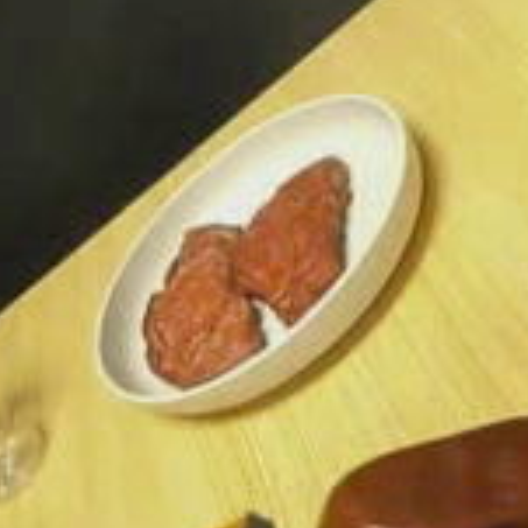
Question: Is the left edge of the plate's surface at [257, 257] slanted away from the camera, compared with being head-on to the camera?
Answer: yes

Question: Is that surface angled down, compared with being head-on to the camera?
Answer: no

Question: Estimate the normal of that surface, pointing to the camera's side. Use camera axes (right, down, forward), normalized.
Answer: x=-0.66, y=-0.59, z=-0.46

